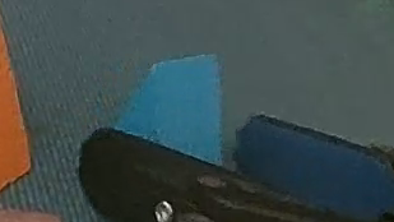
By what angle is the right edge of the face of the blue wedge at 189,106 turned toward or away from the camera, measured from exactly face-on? away by 43°
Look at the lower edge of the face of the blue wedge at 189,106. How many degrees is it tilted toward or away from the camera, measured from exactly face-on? toward by 2°
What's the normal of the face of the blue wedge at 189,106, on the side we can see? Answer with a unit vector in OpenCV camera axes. (0.69, -0.03, -0.72)
